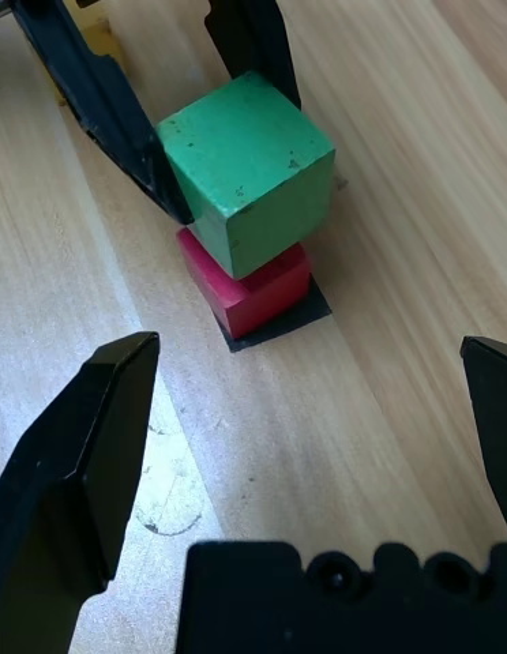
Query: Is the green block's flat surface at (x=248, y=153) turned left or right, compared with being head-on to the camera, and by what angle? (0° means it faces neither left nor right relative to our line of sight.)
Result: 3 deg left
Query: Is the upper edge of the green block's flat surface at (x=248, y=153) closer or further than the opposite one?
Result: Further
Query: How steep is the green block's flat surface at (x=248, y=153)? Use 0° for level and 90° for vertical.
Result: 4 deg
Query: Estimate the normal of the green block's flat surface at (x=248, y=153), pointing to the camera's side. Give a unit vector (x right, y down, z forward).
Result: (-0.03, -0.42, -0.91)
